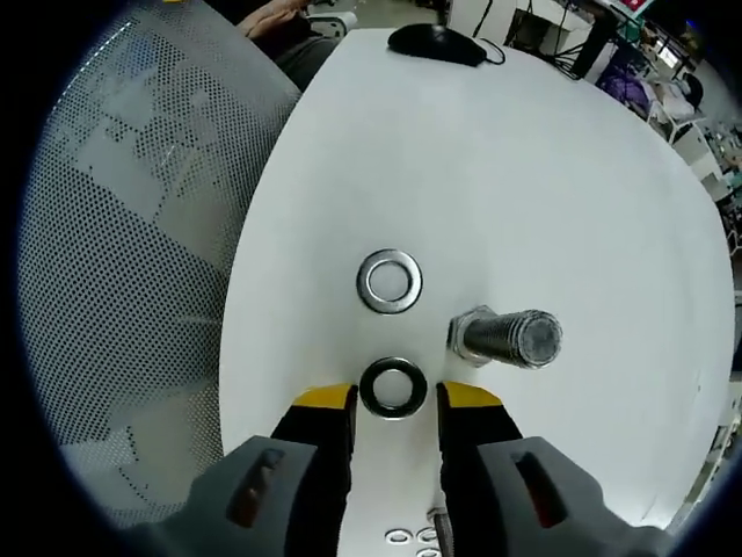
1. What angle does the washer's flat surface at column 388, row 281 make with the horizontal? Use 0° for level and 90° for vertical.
0°
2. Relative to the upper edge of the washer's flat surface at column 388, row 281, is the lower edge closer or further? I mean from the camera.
closer
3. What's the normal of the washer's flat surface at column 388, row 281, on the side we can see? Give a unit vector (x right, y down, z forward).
x=-0.09, y=-0.21, z=-0.97
